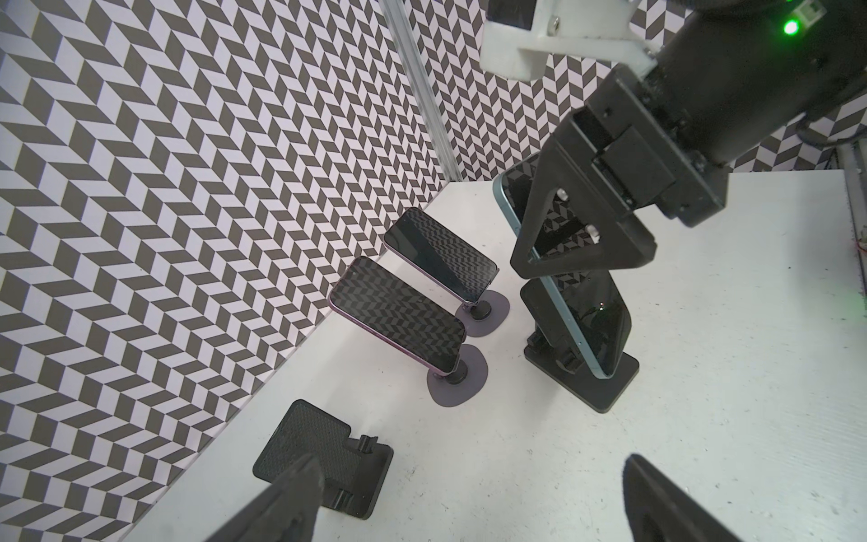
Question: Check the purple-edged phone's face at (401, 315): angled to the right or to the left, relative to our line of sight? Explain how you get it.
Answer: Normal (right, down, forward): [0.44, -0.45, -0.78]
Result: Right

